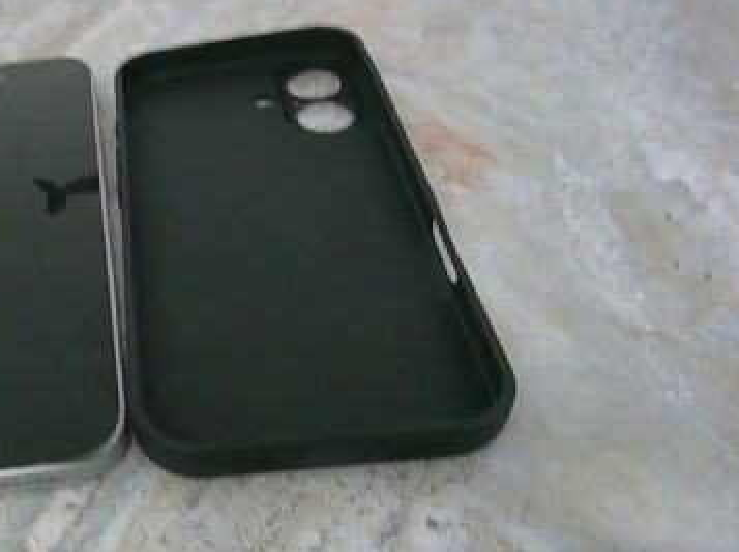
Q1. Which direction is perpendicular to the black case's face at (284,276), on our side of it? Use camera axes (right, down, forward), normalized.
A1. x=0.15, y=-0.73, z=-0.67

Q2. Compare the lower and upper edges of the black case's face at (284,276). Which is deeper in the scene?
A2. upper

